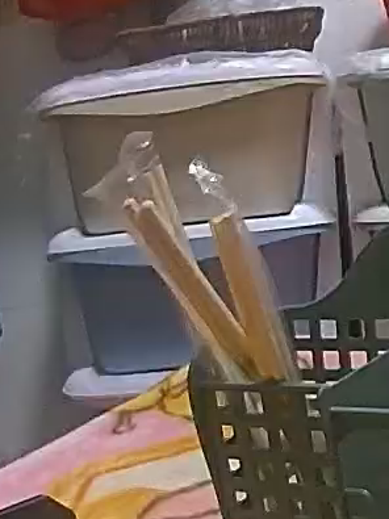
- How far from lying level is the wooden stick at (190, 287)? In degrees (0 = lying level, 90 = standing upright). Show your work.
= Ends: upper (133, 195); lower (250, 377)
Axis, lower to upper (right, down, forward): (-0.53, -0.80, -0.27)
Up: (-0.13, -0.99, -0.10)
Result: 63 deg
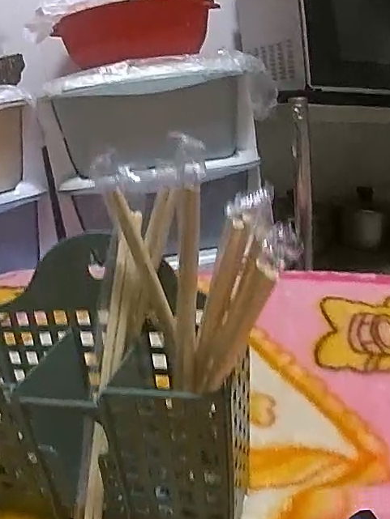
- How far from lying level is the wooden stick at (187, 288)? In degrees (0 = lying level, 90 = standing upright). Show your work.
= Ends: upper (188, 186); lower (184, 390)
Axis, lower to upper (right, down, forward): (0.02, -0.96, -0.30)
Up: (-0.10, -0.94, -0.31)
Result: 83 deg
